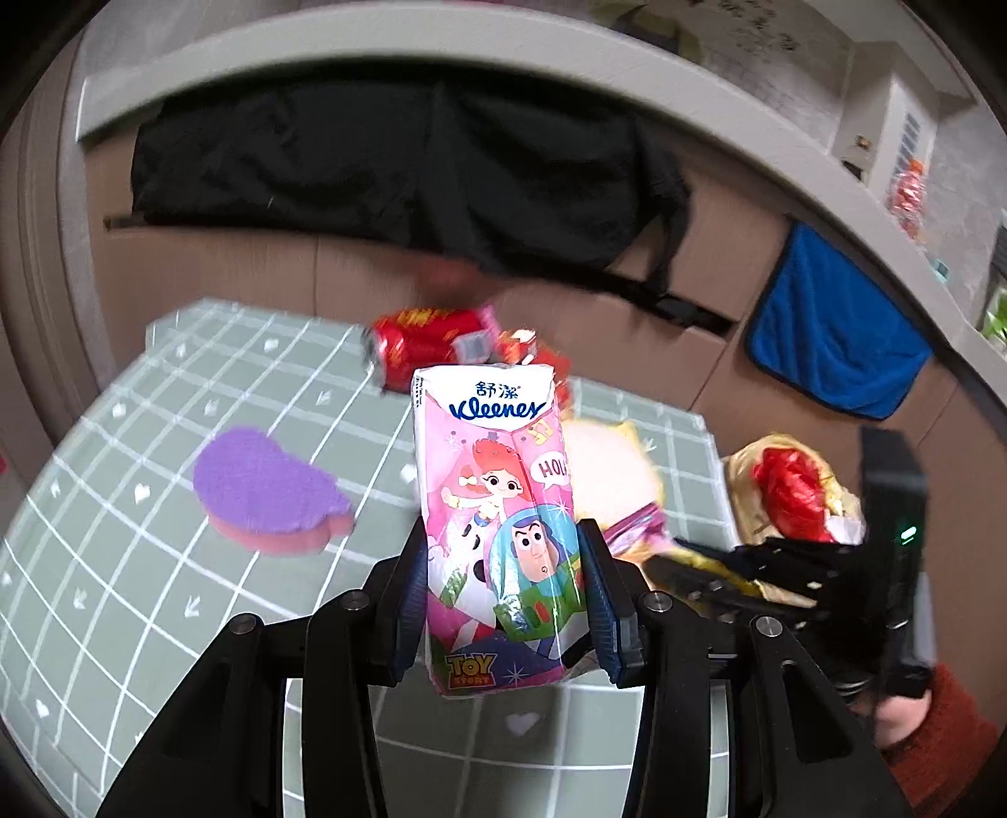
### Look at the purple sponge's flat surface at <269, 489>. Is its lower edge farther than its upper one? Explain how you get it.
Normal (right, down, forward): (0.24, -0.74, -0.63)
Result: no

